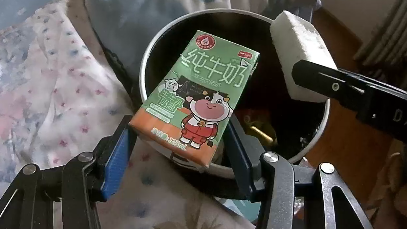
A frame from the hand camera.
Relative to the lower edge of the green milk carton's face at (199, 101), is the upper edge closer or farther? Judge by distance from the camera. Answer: Farther.
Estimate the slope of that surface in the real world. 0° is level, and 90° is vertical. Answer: 1°.
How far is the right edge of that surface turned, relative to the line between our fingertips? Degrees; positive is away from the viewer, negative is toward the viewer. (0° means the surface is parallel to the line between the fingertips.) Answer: -3
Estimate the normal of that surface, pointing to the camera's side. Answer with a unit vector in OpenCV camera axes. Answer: (0.07, -0.43, -0.90)
